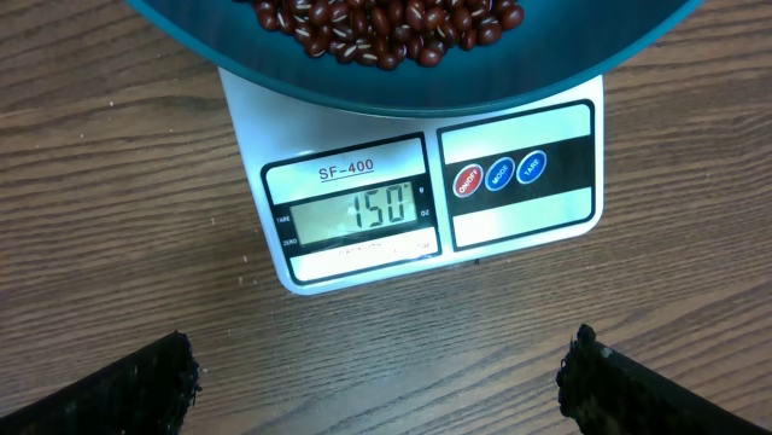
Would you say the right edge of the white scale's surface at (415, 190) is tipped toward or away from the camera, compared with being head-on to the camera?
away
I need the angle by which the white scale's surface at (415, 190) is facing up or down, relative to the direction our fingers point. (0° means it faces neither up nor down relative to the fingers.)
up by 8 deg
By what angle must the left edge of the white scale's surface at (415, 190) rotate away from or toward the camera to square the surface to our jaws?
turn it away from the camera by 6 deg
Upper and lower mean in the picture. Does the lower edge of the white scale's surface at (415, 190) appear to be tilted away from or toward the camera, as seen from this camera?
away
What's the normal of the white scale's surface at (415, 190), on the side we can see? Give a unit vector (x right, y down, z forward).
(0.09, 0.30, -0.95)
